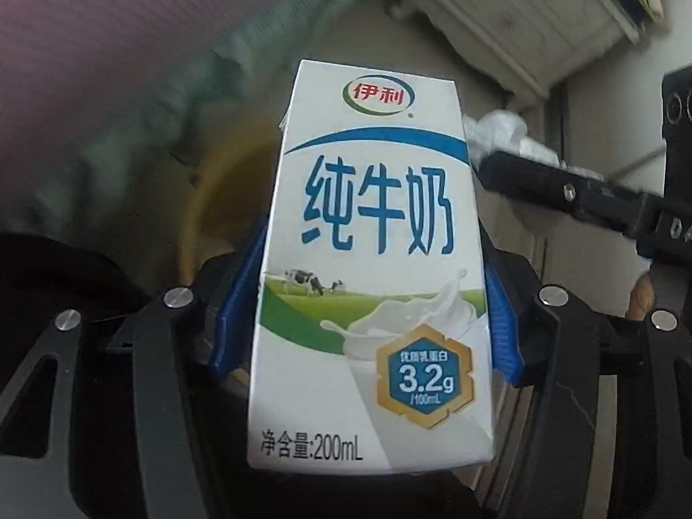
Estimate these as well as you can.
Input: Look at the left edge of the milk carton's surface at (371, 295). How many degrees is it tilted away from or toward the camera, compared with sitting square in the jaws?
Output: Toward by 9 degrees
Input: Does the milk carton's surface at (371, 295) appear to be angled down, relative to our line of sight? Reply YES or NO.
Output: NO
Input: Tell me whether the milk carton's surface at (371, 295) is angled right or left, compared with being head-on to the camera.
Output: Right
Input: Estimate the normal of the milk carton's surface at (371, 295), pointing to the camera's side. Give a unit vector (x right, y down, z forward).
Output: [0.12, -0.33, -0.93]
